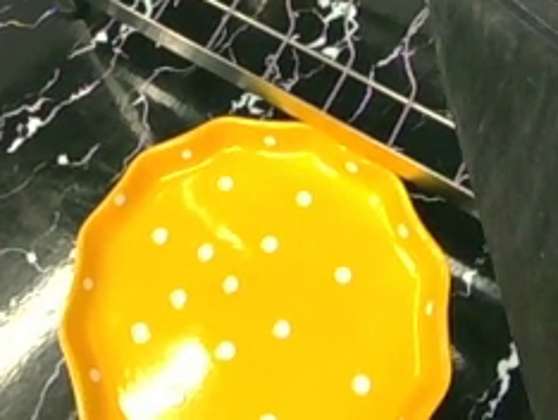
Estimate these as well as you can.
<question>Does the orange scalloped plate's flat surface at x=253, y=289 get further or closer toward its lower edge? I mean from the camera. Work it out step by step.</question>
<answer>Normal (right, down, forward): x=-0.13, y=-0.30, z=-0.94
Result: Closer</answer>
